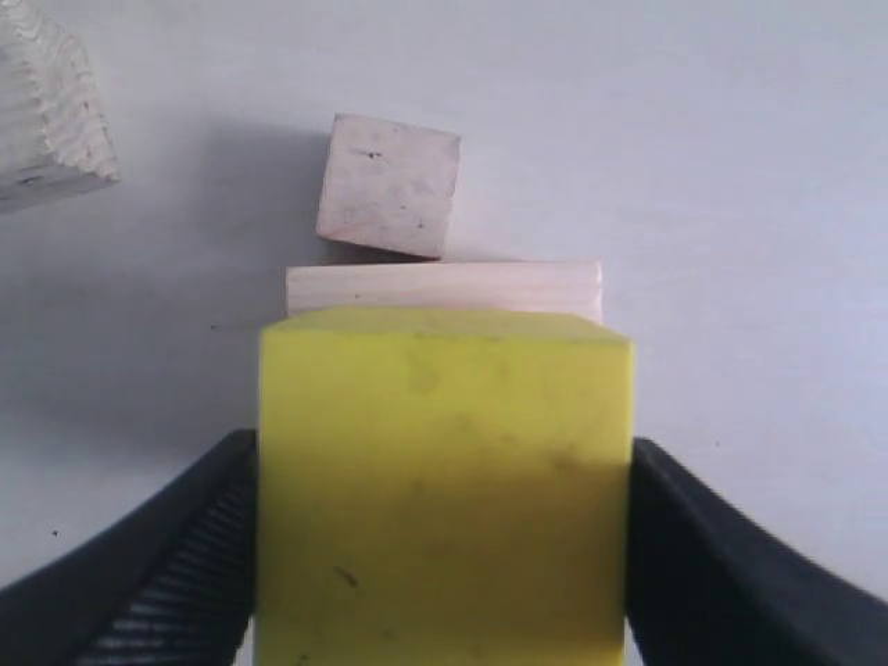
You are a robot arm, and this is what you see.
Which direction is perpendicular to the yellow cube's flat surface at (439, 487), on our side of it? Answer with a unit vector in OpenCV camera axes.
x=0.01, y=0.07, z=-1.00
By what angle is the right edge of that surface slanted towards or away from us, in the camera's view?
0°
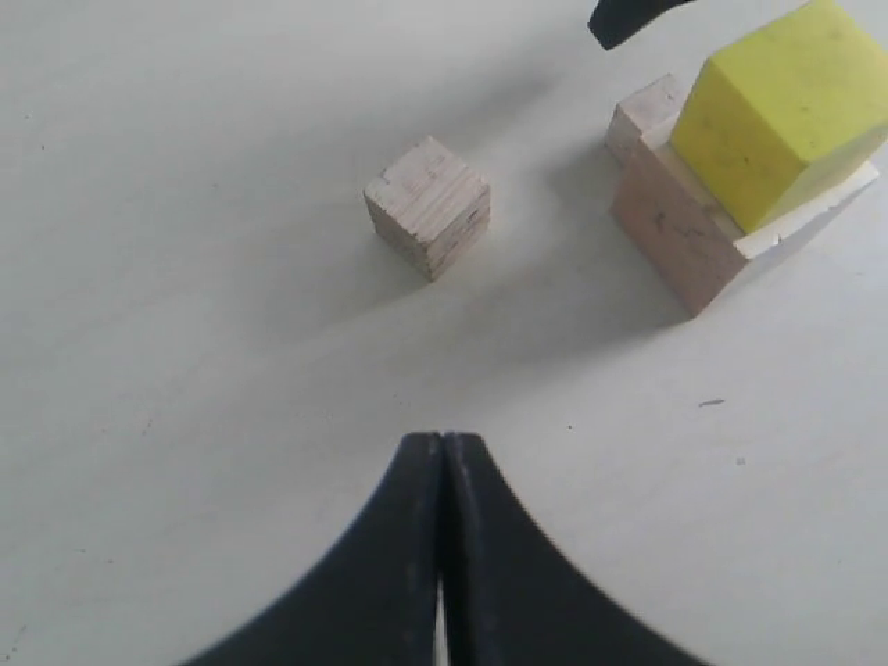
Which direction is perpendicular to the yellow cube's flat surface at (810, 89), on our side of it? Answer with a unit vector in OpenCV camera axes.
x=-0.06, y=-0.28, z=-0.96
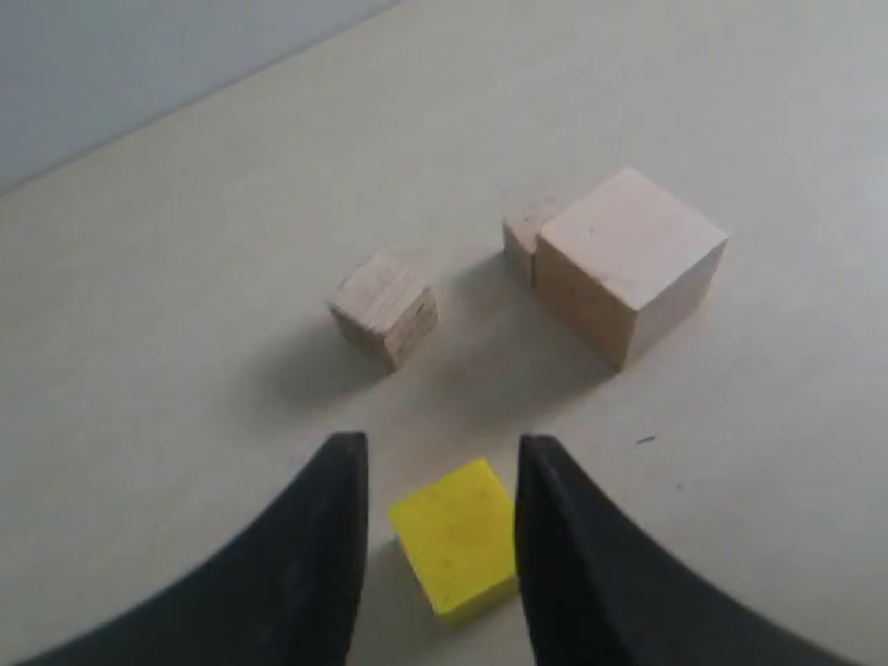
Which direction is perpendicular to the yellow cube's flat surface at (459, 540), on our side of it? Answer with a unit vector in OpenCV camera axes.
x=-0.11, y=-0.48, z=-0.87
